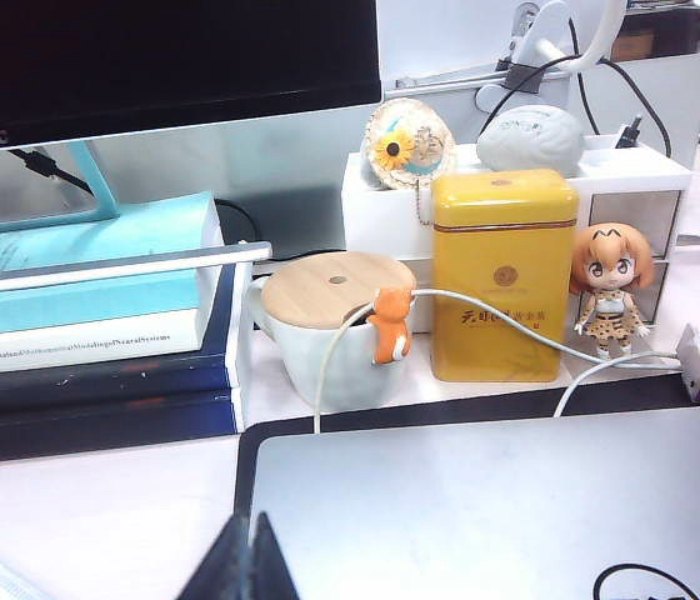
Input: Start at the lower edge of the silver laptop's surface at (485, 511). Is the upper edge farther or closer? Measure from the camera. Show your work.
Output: Normal (right, down, forward): x=-0.07, y=-0.88, z=-0.47
Result: farther
